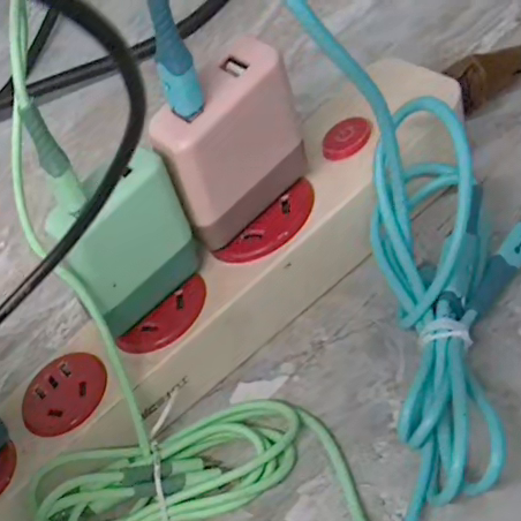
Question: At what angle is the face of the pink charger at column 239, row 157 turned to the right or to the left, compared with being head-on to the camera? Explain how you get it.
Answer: Normal (right, down, forward): x=0.62, y=0.39, z=-0.68
Result: 40 degrees to the right

